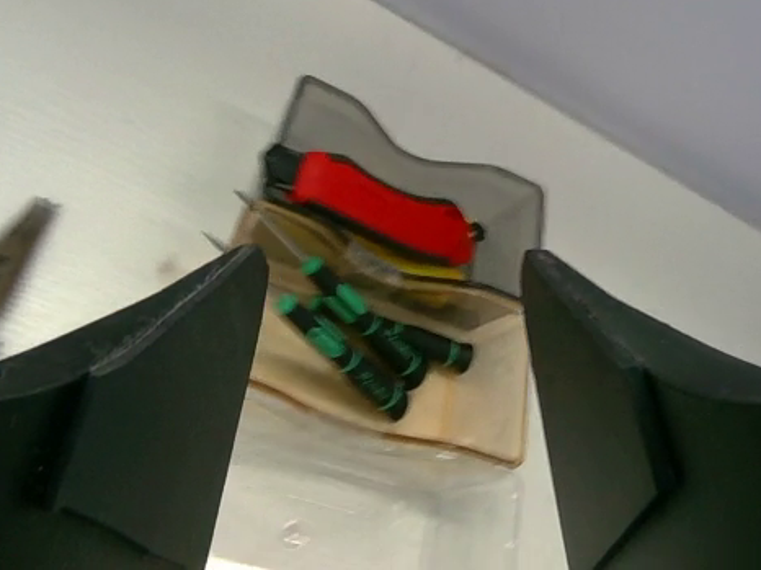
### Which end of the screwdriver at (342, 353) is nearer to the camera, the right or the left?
The left end.

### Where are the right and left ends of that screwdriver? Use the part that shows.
(405, 411) and (280, 297)

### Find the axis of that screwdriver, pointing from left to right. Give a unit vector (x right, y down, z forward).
x=0.60, y=0.62, z=0.51

